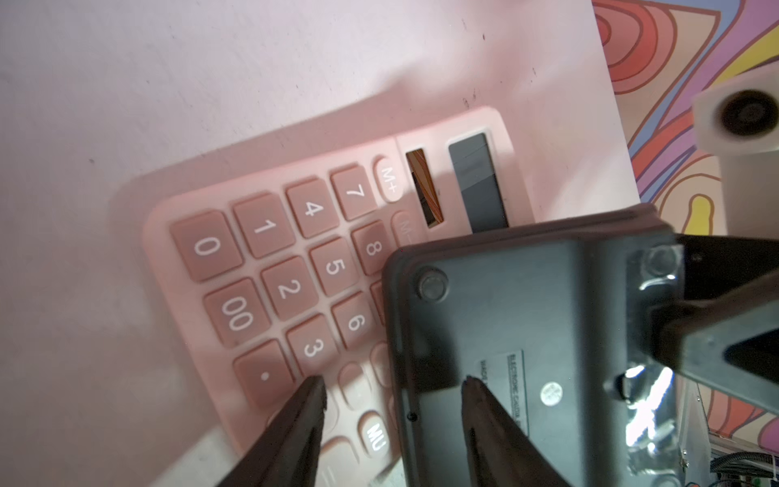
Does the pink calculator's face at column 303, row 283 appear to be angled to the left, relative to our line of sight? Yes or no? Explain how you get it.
Normal (right, down, forward): x=0.46, y=-0.02, z=-0.89
Result: No.
